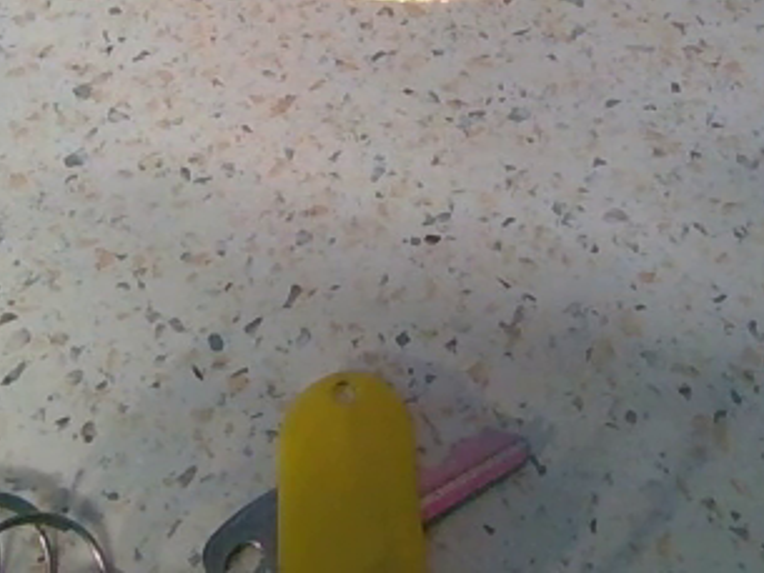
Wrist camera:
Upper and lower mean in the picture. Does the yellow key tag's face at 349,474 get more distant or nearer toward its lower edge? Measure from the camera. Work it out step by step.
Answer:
Normal (right, down, forward): x=-0.08, y=-0.44, z=-0.89
Result: nearer
